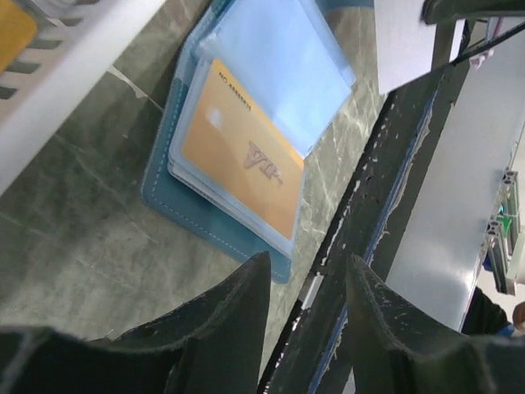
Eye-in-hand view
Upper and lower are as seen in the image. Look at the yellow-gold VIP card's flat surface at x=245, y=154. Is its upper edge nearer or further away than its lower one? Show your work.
Normal (right, down, forward): [0.81, -0.11, -0.58]
Result: Further away
